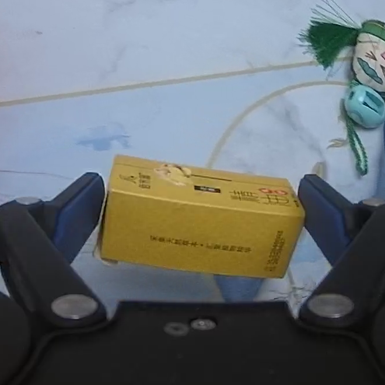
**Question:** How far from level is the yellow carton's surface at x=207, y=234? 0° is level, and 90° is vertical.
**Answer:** 49°

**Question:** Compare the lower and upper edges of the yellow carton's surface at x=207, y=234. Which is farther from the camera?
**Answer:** the lower edge

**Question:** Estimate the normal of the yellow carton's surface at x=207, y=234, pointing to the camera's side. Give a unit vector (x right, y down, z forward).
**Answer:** [0.06, 0.46, -0.88]

